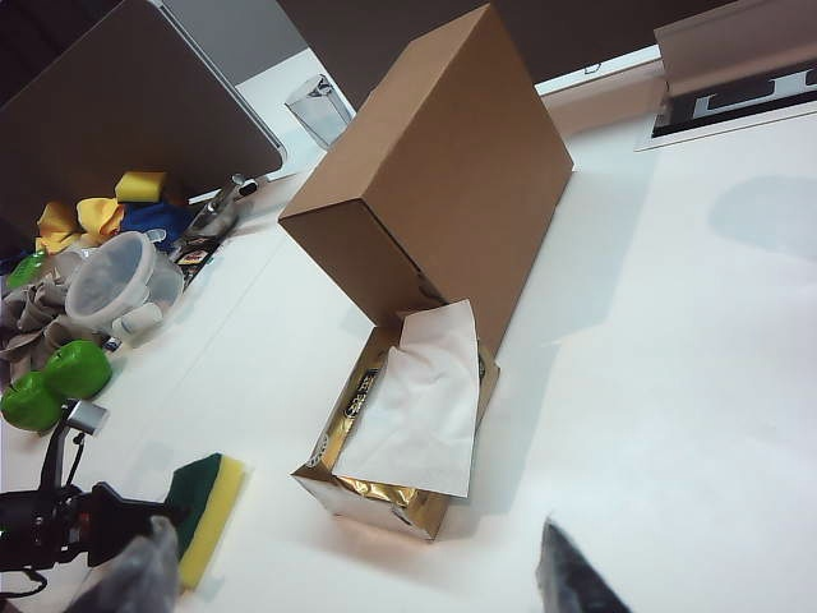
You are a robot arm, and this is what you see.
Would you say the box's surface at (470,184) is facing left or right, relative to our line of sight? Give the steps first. Normal (right, down, forward): (0.73, -0.05, -0.69)
Result: right
